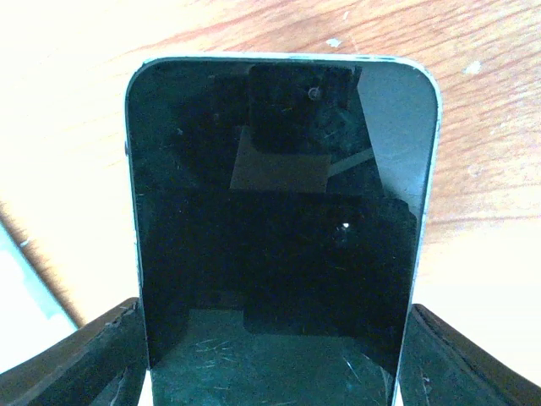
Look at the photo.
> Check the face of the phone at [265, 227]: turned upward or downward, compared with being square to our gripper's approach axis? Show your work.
Normal (right, down, forward): [-0.02, 0.24, -0.97]
Fingers: [0.01, -0.47, 0.88]
Result: Up
